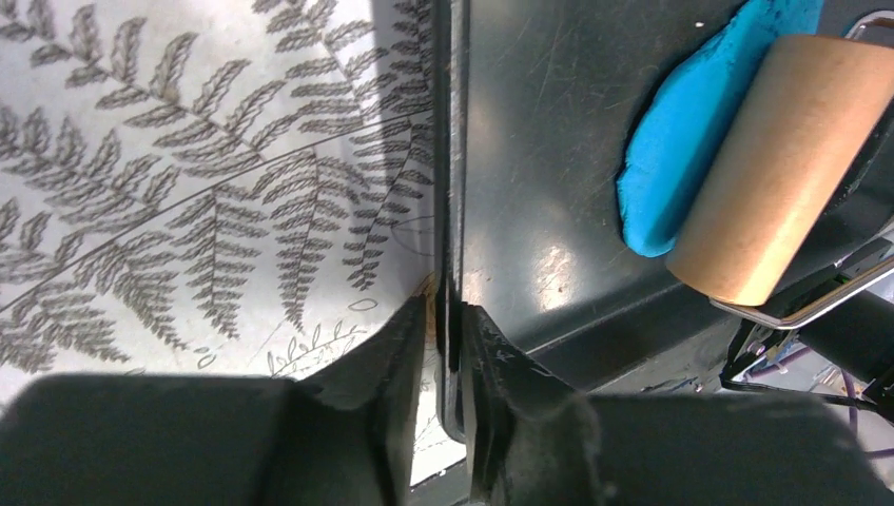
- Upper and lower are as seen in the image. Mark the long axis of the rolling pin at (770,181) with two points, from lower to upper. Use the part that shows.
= (708,295) and (848,39)
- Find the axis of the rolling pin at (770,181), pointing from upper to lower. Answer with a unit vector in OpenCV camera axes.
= [-0.20, 0.88, 0.43]
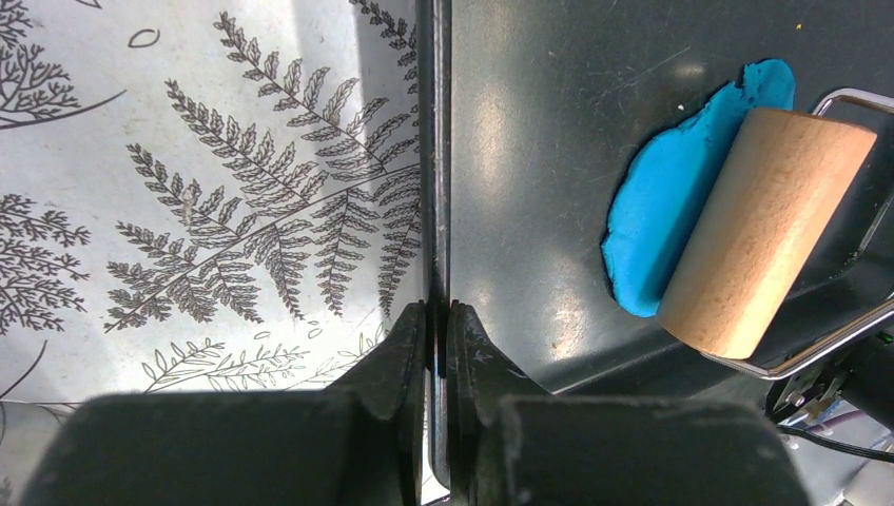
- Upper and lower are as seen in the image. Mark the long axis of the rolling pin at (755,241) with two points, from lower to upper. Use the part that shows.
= (705,353) and (811,115)
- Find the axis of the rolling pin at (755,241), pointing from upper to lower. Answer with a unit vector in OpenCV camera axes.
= [-0.22, 0.93, 0.29]
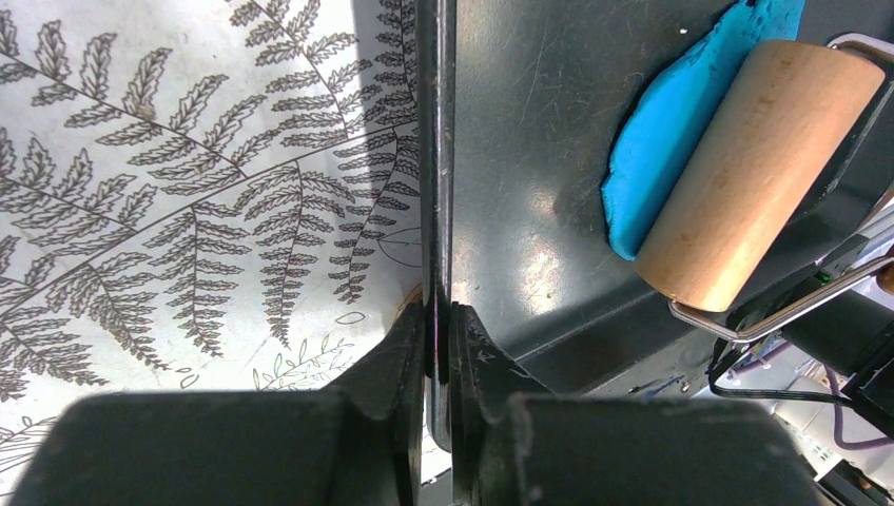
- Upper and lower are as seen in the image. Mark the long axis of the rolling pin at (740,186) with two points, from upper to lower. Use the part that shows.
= (824,46) and (672,300)
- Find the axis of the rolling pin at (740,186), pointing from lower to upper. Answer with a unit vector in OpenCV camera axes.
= [0.31, -0.87, -0.38]
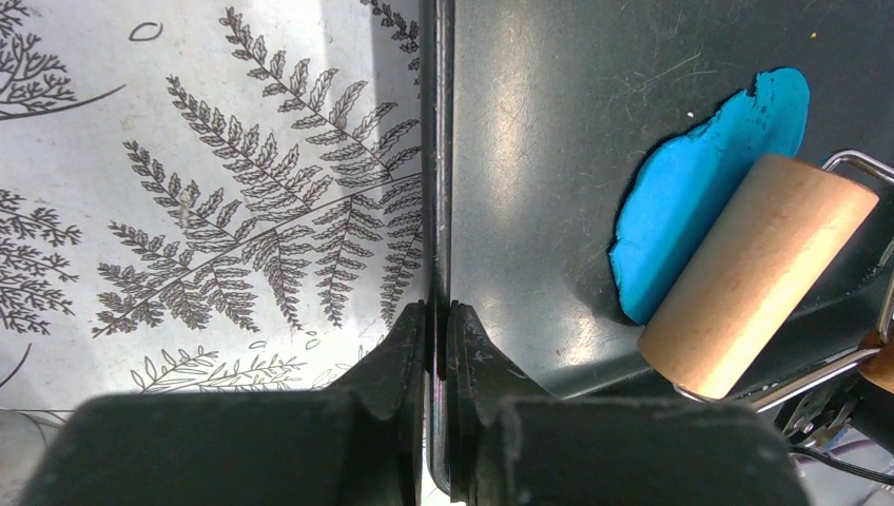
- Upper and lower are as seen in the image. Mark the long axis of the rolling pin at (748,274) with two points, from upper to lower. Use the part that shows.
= (842,147) and (669,383)
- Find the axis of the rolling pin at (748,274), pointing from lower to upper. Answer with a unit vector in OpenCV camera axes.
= [0.41, -0.86, -0.30]
